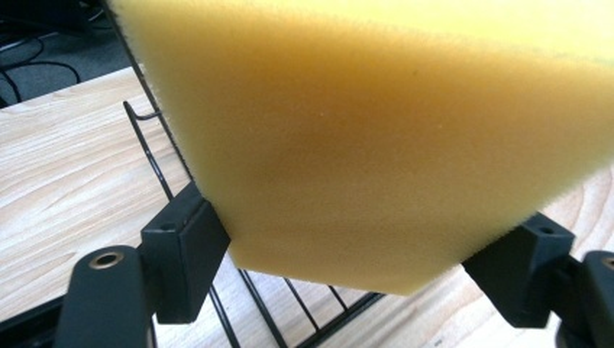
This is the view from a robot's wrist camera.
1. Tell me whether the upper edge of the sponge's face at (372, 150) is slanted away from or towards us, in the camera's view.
towards
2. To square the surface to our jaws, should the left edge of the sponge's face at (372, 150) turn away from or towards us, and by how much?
turn it 9° towards us
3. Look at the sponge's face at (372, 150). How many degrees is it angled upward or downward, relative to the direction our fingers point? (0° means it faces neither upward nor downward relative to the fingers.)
38° down
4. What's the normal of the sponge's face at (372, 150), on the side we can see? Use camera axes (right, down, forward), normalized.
[-0.16, 0.81, -0.56]
